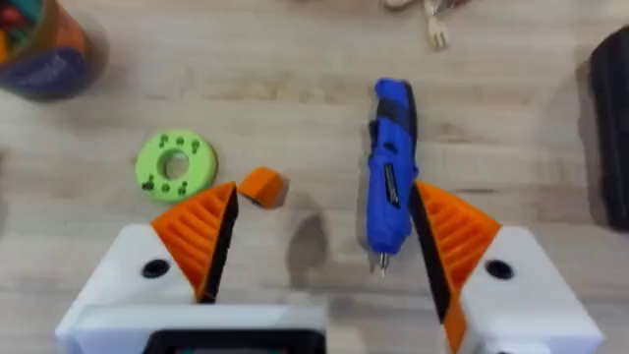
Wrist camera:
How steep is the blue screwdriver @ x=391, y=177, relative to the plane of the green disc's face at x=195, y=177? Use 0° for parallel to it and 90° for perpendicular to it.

3°.

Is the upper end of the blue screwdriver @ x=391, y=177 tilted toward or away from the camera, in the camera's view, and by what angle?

18° away.

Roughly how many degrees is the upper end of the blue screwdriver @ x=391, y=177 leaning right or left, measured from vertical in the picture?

4° right.

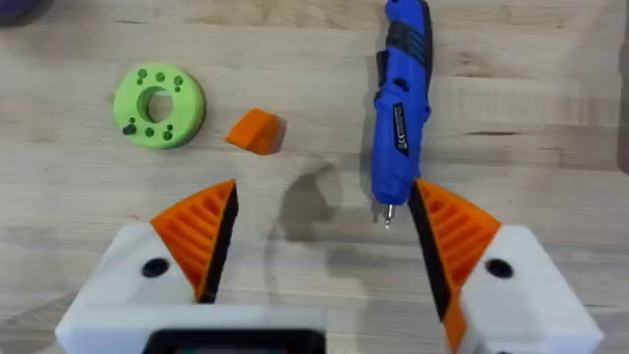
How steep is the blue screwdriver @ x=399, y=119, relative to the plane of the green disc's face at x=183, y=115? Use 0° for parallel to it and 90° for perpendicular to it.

3°.

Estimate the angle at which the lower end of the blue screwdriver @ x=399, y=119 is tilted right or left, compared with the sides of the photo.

6° left.

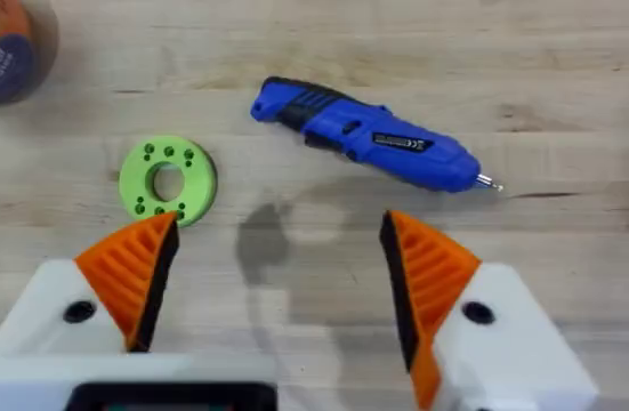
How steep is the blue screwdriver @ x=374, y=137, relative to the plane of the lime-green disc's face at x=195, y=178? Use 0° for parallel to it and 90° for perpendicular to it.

2°.

